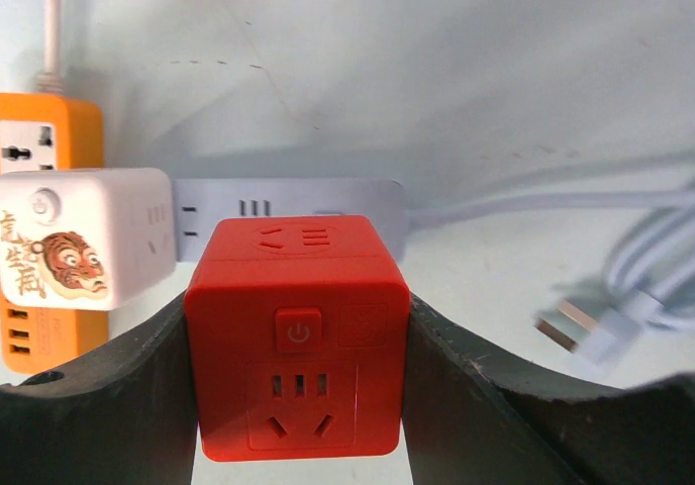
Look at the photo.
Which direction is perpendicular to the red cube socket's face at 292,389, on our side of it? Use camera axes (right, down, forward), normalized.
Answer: x=0.13, y=0.28, z=-0.95
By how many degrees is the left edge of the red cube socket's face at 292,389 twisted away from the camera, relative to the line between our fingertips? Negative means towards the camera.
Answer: -2
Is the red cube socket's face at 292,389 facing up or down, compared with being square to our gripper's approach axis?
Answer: up
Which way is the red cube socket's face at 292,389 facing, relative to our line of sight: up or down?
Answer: down
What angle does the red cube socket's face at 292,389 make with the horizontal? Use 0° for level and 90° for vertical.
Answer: 12 degrees
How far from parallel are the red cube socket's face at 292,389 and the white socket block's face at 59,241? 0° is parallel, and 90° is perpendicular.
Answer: 12 degrees
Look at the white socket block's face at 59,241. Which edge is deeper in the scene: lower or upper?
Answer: lower
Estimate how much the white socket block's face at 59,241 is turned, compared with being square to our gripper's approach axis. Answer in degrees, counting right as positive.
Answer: -11
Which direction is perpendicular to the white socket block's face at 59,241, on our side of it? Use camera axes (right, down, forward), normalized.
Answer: x=-0.04, y=0.17, z=-0.98
